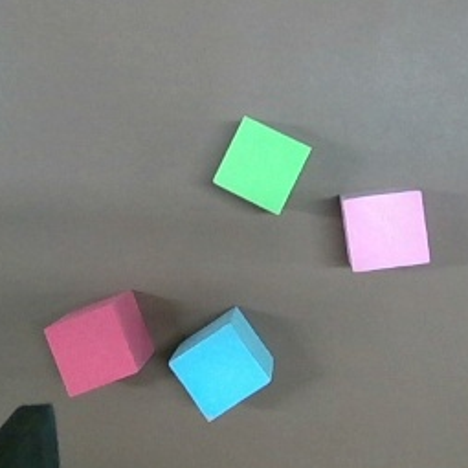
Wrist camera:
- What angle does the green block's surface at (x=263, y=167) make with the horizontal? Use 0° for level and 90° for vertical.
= 2°
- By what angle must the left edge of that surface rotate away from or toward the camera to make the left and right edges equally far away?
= Turn it 6° toward the camera
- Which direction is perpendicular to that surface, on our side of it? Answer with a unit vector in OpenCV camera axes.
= [-0.14, 0.09, -0.99]
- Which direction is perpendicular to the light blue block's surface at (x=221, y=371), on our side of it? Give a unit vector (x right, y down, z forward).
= [-0.13, 0.11, -0.99]
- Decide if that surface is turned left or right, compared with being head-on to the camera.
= Left
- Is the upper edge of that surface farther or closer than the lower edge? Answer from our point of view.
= Closer
